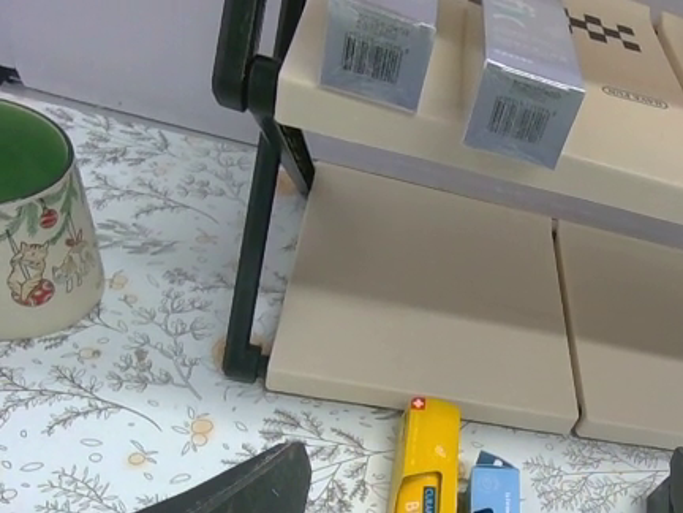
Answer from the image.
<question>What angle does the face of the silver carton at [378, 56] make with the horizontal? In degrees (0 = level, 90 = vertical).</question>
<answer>88 degrees</answer>
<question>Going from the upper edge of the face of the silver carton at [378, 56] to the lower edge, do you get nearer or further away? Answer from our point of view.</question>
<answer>further away</answer>
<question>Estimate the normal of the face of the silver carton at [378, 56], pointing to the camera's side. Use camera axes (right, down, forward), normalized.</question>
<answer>x=-0.13, y=0.69, z=-0.71</answer>
